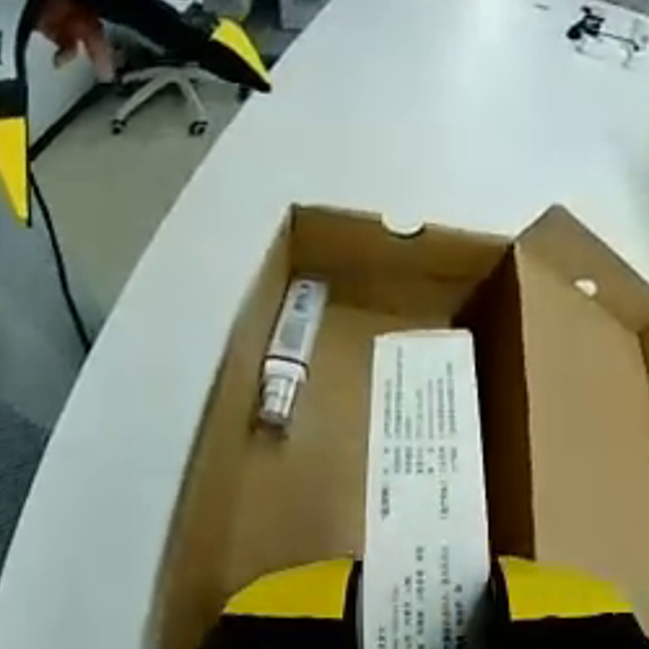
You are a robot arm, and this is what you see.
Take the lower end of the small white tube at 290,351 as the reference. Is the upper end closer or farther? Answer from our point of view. Farther
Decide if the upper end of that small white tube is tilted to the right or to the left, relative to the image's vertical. Right
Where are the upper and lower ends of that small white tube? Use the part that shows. 313,277 and 268,425
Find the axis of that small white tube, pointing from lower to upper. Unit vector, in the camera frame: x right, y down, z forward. [0.22, -0.79, 0.57]
